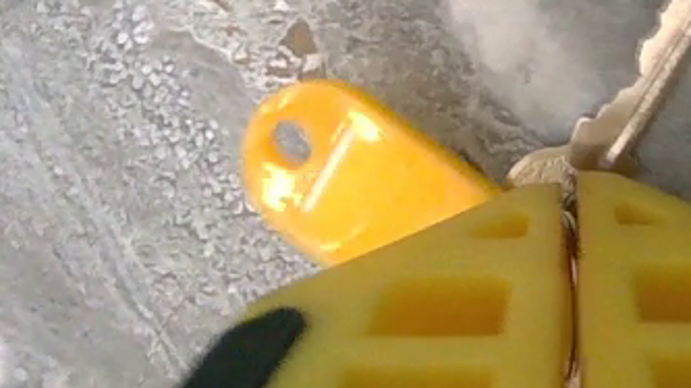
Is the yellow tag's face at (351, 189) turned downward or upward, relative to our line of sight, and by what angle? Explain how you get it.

Normal (right, down, forward): x=-0.54, y=0.10, z=-0.84
Result: 7 degrees downward.

